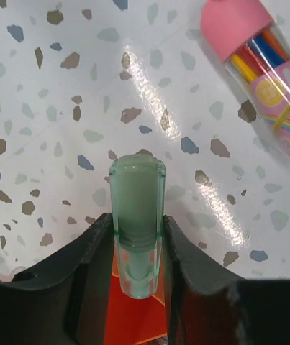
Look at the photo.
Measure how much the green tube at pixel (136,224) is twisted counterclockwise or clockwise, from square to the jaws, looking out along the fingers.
0 degrees
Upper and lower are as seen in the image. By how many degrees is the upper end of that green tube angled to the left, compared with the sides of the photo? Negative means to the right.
1
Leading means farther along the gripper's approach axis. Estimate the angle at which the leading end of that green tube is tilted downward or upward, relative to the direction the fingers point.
65 degrees upward
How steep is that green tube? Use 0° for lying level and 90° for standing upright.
8 degrees
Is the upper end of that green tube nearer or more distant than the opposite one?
Nearer
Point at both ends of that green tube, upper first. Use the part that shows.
(135,154) and (137,298)
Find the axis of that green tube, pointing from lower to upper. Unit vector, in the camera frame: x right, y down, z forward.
(0.00, -0.92, -0.38)
